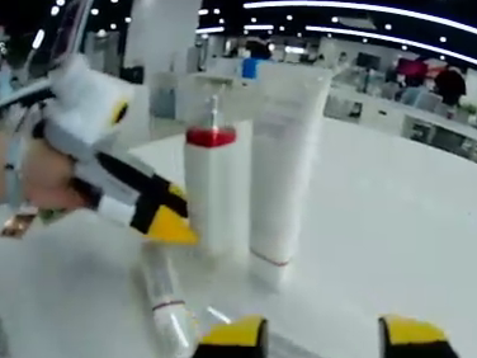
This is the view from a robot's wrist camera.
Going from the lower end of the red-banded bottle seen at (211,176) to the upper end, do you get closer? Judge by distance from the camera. yes
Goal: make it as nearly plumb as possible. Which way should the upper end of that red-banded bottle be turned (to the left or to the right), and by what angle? turn it right by 1°
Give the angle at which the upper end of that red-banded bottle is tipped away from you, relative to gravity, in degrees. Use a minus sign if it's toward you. 4
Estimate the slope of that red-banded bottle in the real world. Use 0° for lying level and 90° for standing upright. 86°
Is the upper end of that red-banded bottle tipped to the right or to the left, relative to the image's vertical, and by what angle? left by 2°
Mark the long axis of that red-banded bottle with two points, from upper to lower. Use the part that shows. (212,94) and (218,258)
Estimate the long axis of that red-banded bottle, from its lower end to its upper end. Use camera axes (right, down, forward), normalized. (0.00, -0.94, -0.35)
